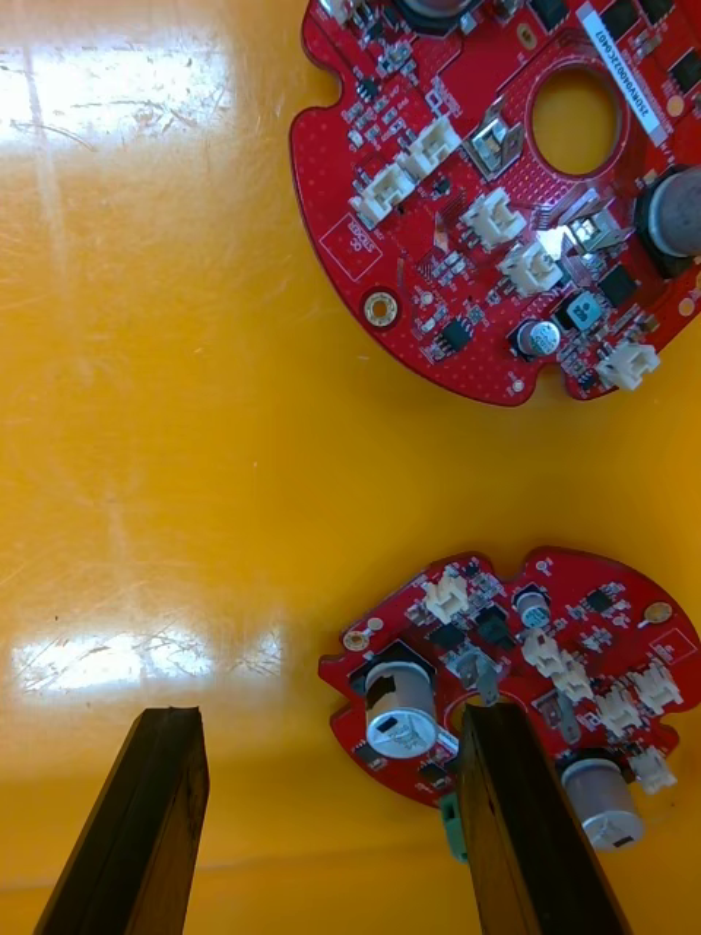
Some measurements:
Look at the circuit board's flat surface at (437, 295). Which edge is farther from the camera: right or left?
Right.
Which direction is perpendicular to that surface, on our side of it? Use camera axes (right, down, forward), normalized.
[0.22, 0.21, -0.95]
